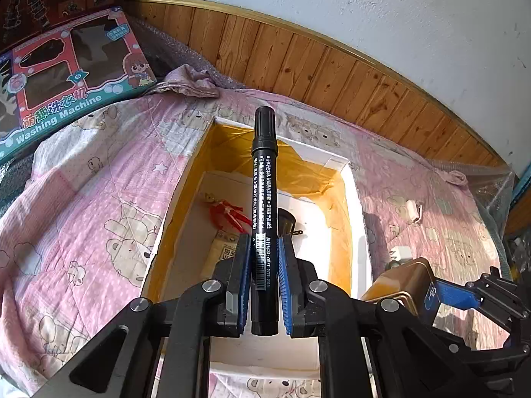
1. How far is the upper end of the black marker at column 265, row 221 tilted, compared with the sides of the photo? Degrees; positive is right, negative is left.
0
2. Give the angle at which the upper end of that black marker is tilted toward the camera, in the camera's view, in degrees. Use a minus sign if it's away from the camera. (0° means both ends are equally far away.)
-16
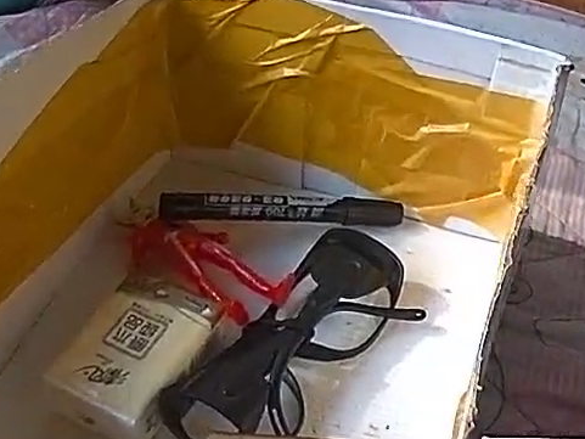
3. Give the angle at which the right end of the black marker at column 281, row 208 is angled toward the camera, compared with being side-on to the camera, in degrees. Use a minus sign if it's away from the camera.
-14
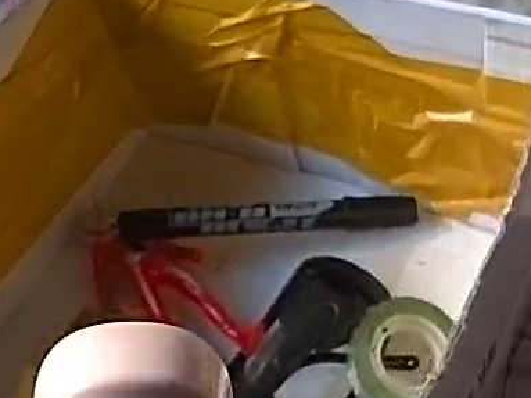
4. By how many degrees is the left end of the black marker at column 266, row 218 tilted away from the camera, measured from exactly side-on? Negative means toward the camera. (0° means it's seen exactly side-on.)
-2
